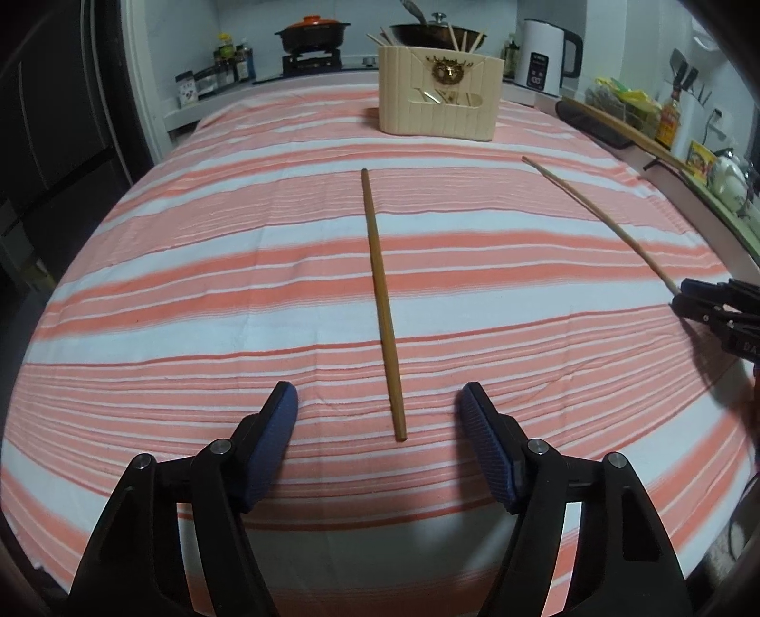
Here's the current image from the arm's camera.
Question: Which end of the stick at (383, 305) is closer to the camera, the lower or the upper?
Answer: The lower end

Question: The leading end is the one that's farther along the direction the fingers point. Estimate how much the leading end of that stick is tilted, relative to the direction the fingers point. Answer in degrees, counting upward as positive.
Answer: 36

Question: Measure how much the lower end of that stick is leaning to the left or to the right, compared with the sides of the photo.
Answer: To the right by 8°

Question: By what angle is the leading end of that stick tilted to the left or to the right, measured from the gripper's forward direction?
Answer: To the left by 6°

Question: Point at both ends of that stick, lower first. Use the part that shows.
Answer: (401, 441) and (363, 169)

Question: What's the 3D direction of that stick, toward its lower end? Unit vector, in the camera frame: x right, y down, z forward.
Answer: x=0.10, y=0.77, z=-0.63

